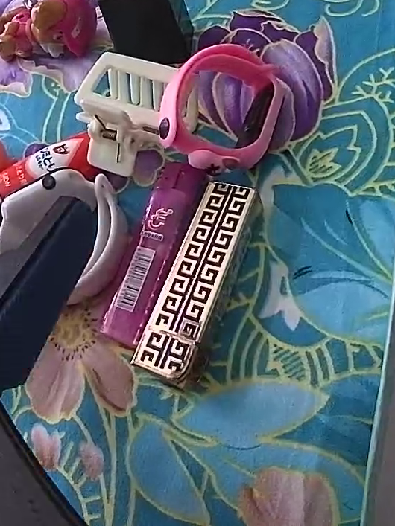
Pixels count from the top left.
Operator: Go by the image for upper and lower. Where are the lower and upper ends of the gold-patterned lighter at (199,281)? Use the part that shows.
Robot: (159,379) and (239,183)
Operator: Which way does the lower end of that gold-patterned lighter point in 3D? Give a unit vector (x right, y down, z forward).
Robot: x=-0.37, y=0.89, z=-0.27
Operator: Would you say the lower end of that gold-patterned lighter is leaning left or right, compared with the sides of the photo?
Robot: left
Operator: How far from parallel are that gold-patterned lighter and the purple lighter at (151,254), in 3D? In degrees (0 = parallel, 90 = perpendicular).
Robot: 5°
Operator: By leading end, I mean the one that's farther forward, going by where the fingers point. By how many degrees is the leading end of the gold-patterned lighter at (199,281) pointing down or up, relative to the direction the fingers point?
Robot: up by 31°
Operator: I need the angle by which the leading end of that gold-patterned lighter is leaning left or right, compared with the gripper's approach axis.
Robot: right by 19°
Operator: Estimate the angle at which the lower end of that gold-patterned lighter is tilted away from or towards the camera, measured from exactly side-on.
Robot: towards the camera by 14°
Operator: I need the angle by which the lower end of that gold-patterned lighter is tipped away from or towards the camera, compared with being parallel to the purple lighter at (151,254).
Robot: away from the camera by 1°
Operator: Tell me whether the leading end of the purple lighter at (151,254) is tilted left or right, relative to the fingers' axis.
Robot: right
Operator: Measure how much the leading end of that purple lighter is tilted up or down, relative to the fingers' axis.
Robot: up by 32°
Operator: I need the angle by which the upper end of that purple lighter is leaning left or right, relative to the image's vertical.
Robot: right by 20°
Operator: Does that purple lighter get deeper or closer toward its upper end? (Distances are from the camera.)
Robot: deeper
